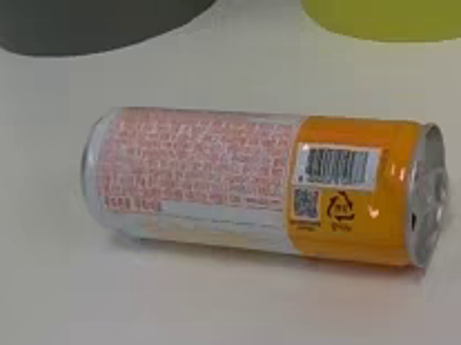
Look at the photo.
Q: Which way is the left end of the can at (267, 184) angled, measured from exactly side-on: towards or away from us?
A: away
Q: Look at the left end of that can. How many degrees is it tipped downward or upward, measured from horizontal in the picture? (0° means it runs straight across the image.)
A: up by 5 deg
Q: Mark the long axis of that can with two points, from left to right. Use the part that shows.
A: (84, 168) and (446, 200)
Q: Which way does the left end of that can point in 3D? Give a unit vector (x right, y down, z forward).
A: [-0.90, -0.07, 0.43]
